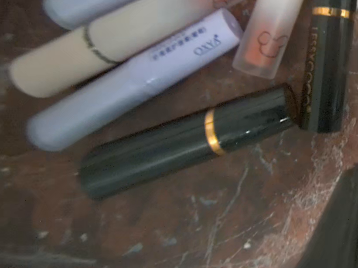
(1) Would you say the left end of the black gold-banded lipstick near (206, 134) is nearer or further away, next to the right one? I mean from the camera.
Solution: further away
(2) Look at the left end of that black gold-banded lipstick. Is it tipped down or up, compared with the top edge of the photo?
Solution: down
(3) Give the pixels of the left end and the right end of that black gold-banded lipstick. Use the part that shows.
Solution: (78, 183) and (295, 100)
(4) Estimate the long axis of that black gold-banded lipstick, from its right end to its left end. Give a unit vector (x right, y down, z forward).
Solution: (-0.82, 0.26, 0.51)
